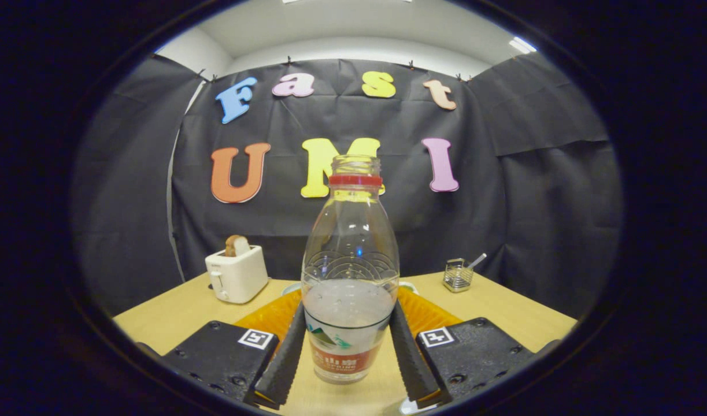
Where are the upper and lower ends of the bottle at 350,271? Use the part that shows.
357,155 and 340,383
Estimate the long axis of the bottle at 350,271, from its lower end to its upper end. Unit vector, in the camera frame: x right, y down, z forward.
x=0.05, y=-0.99, z=0.12
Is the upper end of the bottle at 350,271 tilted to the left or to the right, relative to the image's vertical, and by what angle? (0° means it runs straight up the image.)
Right by 4°.
